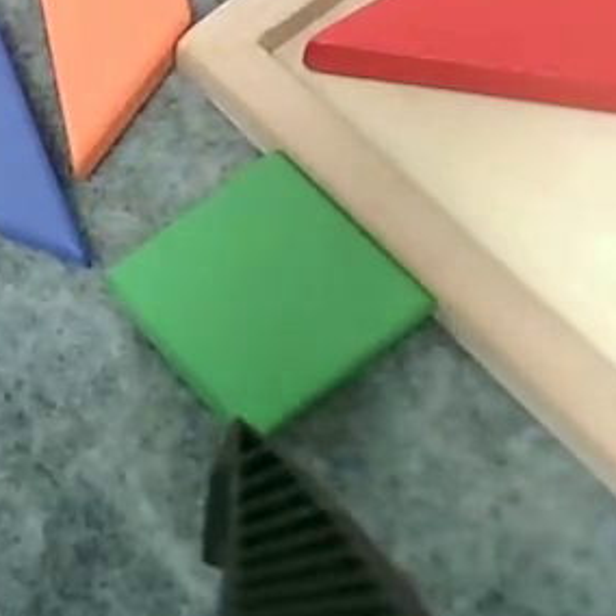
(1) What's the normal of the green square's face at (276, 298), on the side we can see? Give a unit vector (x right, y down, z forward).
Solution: x=0.14, y=-0.35, z=-0.93
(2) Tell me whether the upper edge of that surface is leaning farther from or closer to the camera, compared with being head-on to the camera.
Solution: farther
